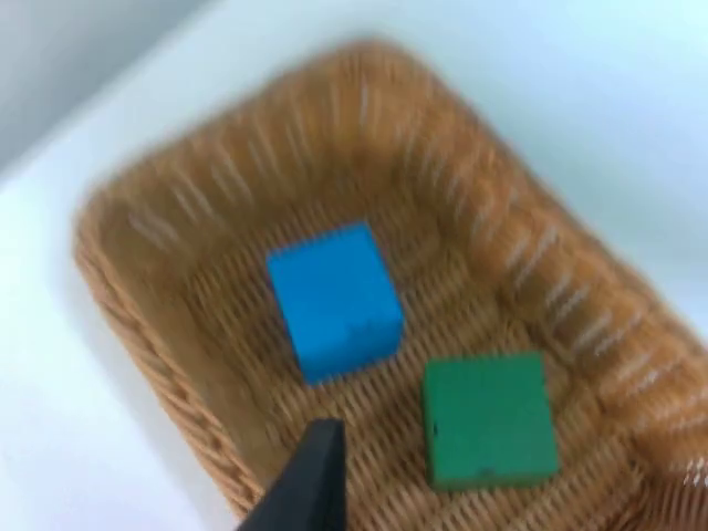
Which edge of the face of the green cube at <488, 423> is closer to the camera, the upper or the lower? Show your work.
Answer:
Normal (right, down, forward): [-0.05, -0.38, -0.92]
Result: The lower edge.
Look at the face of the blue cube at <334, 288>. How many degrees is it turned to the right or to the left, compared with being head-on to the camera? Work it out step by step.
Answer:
Normal (right, down, forward): [-0.01, -0.38, -0.93]
Result: 3° to the left.
